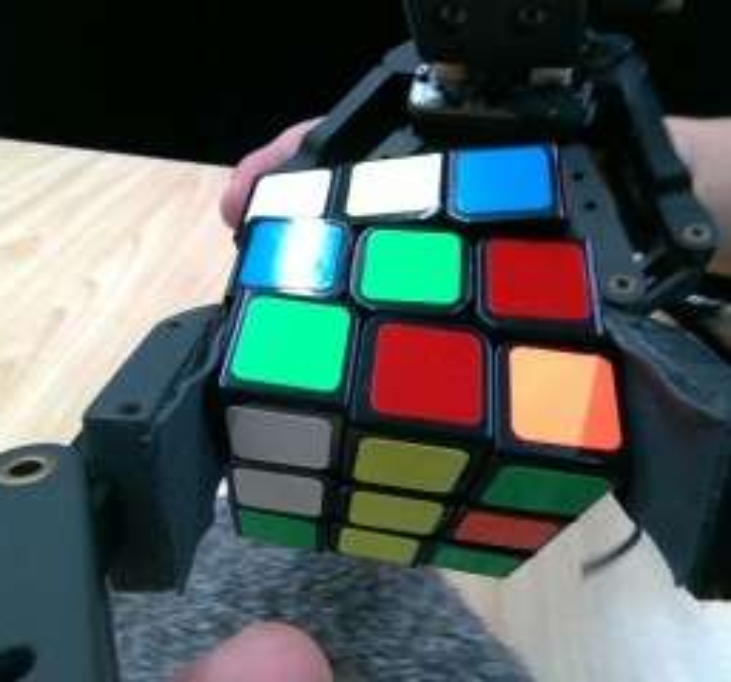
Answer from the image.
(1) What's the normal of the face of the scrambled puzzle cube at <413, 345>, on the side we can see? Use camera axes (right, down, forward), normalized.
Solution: [0.04, -0.54, -0.84]
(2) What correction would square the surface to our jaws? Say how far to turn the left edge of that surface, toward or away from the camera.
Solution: 0°
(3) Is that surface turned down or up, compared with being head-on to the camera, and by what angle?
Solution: up by 32°
